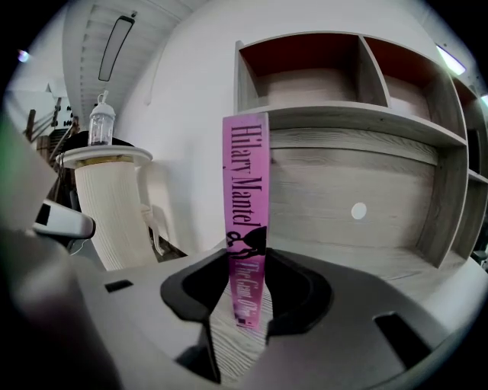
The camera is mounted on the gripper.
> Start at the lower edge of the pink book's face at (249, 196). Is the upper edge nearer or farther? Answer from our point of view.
nearer
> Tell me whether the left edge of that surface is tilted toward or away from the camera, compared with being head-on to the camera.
away from the camera
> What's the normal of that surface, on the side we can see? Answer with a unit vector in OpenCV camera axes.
[-0.22, 0.16, -0.96]
